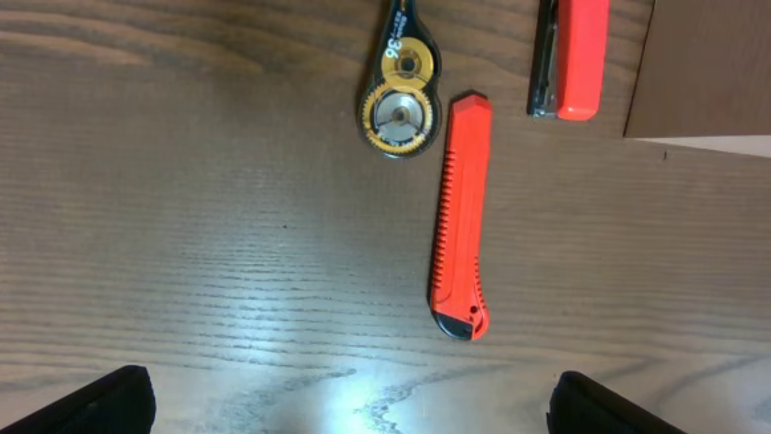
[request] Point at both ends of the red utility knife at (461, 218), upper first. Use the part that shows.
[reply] (467, 93) and (455, 338)
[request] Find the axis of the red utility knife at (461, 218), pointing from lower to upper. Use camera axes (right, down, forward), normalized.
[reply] [0.02, -0.99, -0.11]
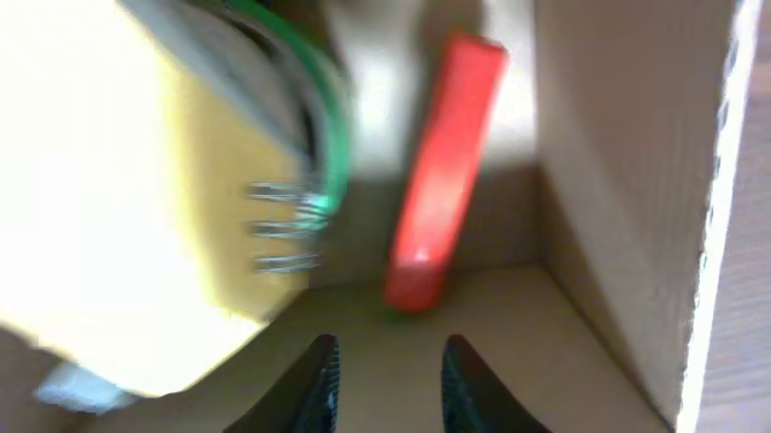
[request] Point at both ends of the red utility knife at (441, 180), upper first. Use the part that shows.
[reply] (477, 38) and (408, 312)
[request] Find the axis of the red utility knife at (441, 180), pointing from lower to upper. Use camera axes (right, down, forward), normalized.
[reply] [0.21, -0.94, -0.27]
